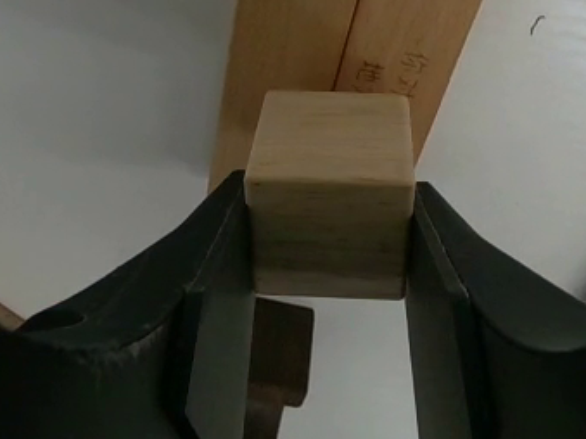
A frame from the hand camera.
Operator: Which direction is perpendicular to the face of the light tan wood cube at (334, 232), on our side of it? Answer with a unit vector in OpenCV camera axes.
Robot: x=-0.12, y=0.62, z=-0.78
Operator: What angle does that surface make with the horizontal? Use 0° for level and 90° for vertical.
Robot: 8 degrees
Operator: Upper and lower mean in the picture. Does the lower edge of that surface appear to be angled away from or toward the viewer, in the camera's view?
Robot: away
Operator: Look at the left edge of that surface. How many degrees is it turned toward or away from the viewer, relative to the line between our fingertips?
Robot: away by 4 degrees
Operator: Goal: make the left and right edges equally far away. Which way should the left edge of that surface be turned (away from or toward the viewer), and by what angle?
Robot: turn it toward the viewer by 5 degrees
